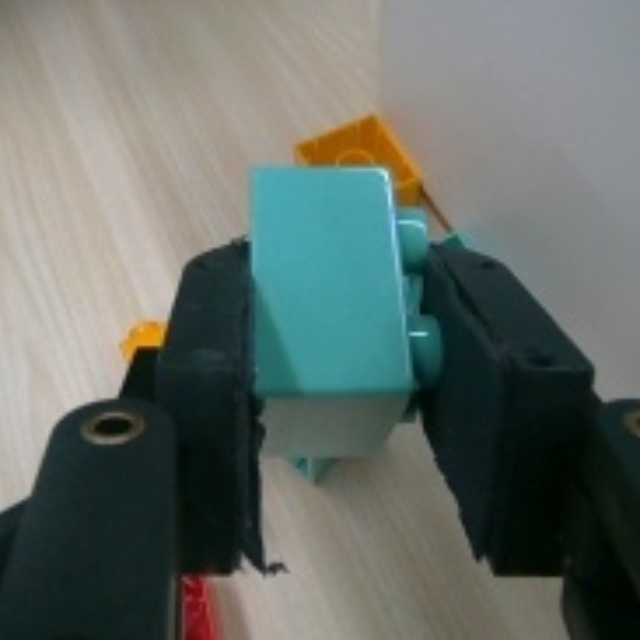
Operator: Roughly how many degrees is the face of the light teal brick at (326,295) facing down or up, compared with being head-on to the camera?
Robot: up by 23 deg
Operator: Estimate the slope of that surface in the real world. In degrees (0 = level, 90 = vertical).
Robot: 6 deg
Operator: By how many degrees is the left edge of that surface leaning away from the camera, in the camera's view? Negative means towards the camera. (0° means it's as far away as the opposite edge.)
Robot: -4
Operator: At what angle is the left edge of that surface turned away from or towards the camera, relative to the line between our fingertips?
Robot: away from the camera by 1 deg
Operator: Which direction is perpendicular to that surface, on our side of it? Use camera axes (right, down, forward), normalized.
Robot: (0.06, -0.36, -0.93)
